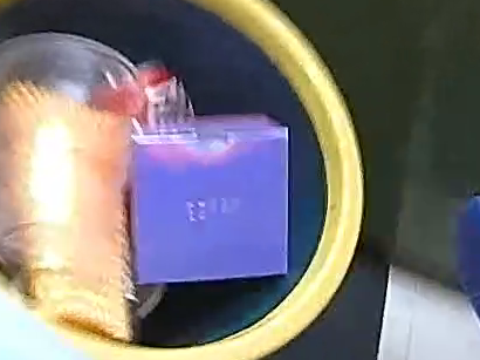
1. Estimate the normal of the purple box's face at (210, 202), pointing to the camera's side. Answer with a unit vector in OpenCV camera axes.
[0.20, 0.09, -0.98]
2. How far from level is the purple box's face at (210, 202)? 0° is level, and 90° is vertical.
31 deg.
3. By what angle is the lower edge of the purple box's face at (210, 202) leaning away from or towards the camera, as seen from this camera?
Away by 7 deg.
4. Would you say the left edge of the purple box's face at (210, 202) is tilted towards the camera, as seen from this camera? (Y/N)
Y
